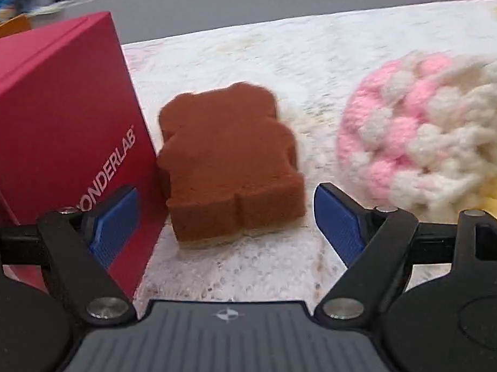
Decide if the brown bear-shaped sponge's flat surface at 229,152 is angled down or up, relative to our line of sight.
Up.
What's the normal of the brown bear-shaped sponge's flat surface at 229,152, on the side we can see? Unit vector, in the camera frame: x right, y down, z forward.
[-0.14, -0.71, -0.69]
